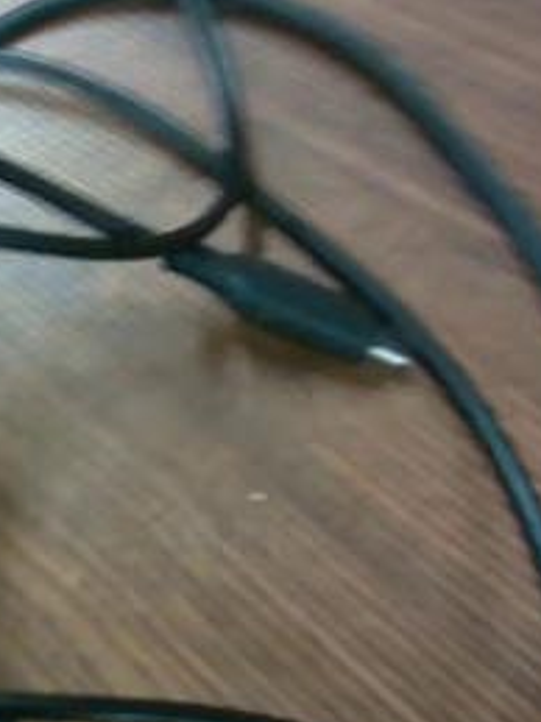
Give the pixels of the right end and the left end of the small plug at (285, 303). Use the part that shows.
(410, 361) and (171, 250)
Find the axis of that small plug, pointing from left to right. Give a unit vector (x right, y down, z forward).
(0.87, 0.49, 0.00)
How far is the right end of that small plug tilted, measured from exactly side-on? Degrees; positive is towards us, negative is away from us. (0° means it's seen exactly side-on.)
1
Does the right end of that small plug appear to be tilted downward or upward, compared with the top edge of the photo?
Down
